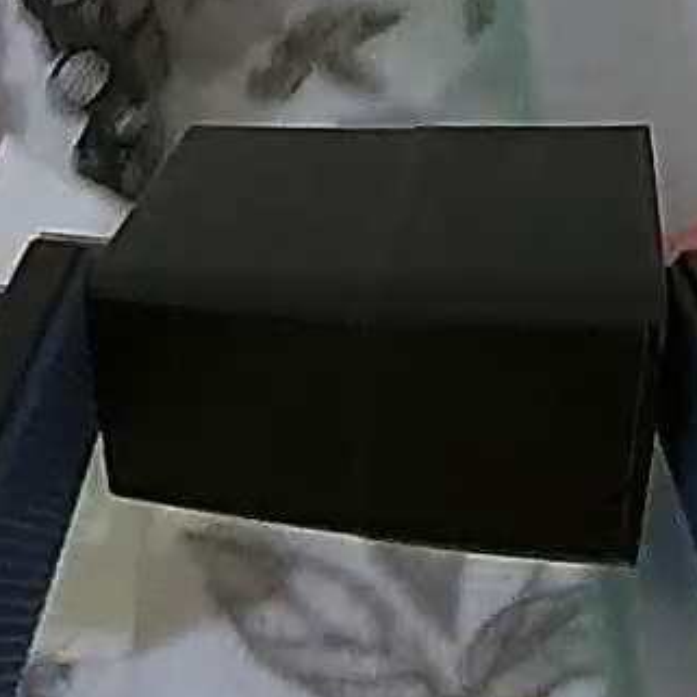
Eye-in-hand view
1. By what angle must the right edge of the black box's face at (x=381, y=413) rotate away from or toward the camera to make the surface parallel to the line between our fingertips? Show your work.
Normal (right, down, forward): [-0.24, 0.51, -0.83]
Line between the fingertips: [1.00, 0.00, -0.01]
Result: Turn it 13° away from the camera
